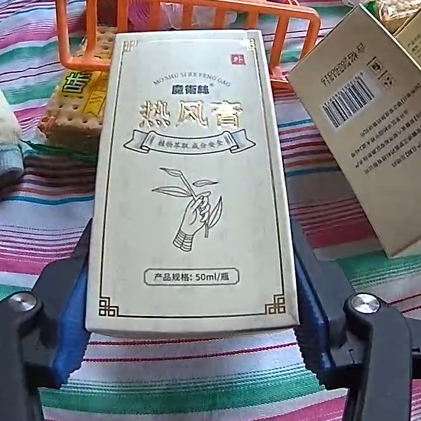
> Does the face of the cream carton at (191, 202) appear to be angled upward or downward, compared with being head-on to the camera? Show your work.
Normal (right, down, forward): x=0.01, y=-0.38, z=-0.93
Result: Up.
